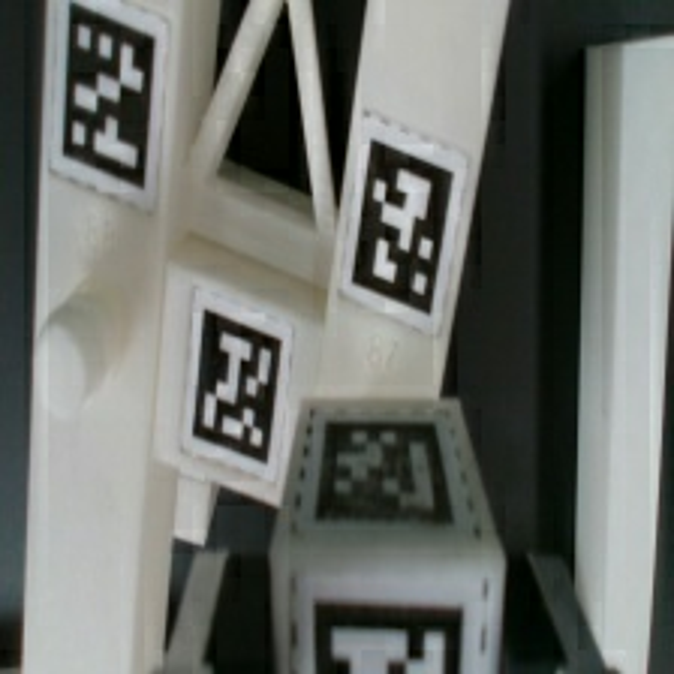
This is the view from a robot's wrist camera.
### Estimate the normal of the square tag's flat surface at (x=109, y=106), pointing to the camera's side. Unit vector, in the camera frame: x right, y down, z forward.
[-0.01, 0.27, -0.96]

